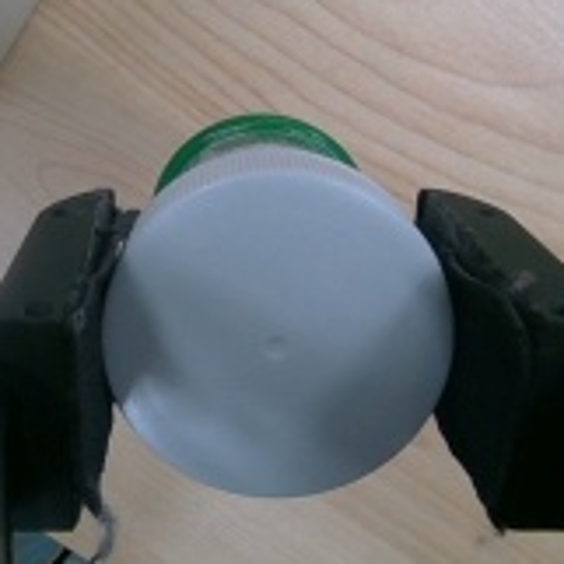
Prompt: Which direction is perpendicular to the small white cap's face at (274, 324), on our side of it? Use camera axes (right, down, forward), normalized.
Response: (0.07, 0.26, -0.96)

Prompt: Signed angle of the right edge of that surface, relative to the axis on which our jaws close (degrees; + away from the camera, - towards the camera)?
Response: -2

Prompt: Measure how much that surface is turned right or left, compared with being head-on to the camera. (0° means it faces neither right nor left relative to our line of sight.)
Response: 4° right

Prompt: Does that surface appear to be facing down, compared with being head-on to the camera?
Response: Yes

